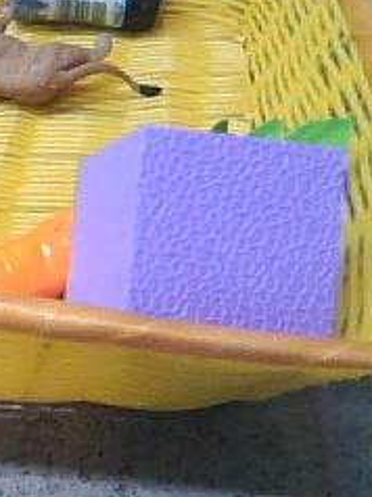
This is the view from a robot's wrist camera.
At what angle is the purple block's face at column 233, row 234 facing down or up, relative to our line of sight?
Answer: up by 9°
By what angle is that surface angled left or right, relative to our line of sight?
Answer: right by 20°
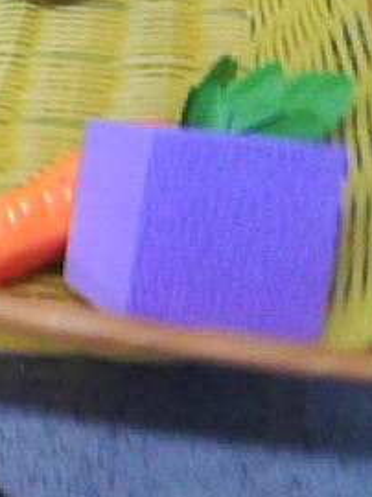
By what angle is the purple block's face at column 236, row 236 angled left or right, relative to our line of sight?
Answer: right by 21°
